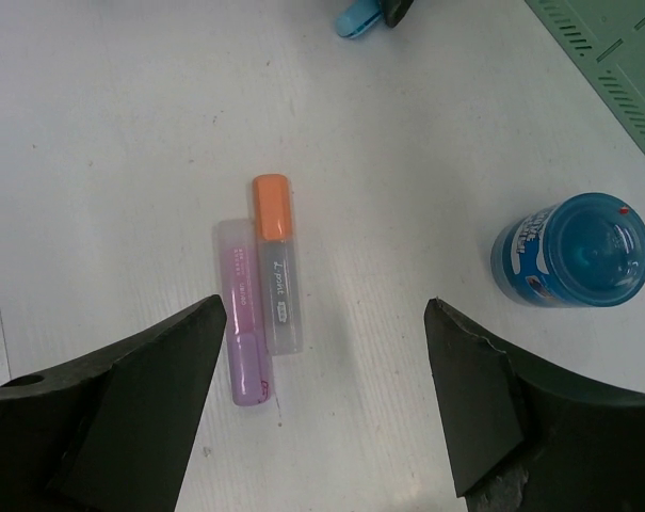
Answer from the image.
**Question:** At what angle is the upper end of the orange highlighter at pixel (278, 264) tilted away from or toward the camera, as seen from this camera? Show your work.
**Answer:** Ends: upper (269, 174); lower (287, 354)
Axis, lower to upper (right, down, forward): (-0.11, -0.99, 0.08)
Result: away by 4°

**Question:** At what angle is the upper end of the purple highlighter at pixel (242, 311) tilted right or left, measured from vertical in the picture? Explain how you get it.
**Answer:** Ends: upper (233, 220); lower (253, 405)
Result: left by 6°

